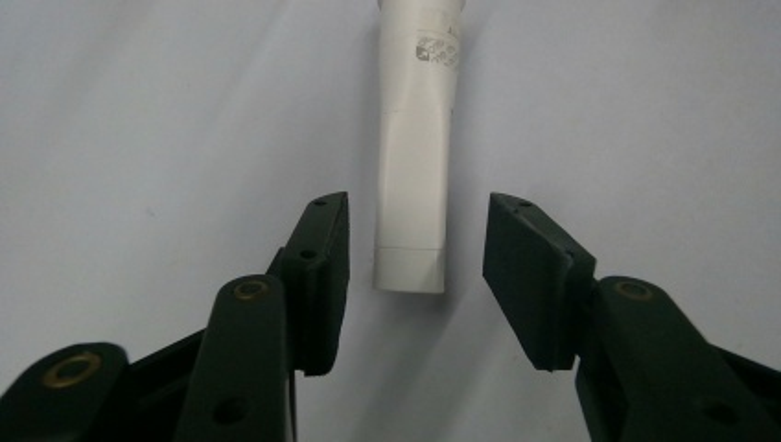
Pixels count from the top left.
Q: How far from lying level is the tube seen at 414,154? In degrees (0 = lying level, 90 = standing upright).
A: 6 deg
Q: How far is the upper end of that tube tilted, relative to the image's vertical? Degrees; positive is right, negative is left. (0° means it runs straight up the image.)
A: 1
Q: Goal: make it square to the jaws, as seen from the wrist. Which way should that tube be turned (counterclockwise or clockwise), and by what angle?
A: turn it counterclockwise by 1 deg
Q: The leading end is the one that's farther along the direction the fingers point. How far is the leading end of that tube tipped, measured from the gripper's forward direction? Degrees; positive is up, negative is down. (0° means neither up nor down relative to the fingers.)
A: 74
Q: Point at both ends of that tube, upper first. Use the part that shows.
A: 417,0 and 410,292
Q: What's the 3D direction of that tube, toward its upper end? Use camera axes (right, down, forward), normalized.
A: (0.02, -1.00, -0.03)
